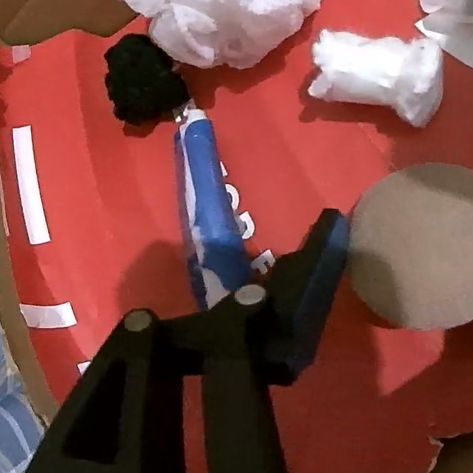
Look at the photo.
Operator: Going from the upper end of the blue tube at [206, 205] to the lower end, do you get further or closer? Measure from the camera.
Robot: closer
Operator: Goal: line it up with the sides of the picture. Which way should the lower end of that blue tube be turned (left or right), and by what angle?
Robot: turn it left by 12°
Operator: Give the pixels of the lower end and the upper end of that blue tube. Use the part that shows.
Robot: [231, 304] and [190, 104]
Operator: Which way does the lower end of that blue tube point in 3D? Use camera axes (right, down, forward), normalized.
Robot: x=0.23, y=0.94, z=-0.24
